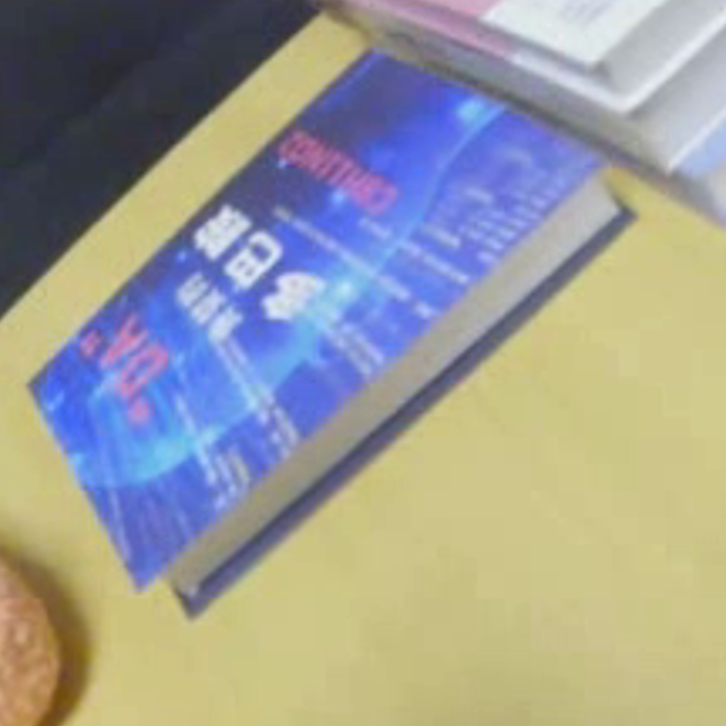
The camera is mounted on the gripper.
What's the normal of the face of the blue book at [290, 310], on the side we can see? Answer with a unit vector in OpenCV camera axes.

(-0.50, -0.51, -0.70)

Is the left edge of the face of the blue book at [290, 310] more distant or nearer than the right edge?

More distant

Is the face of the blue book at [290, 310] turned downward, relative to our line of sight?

No

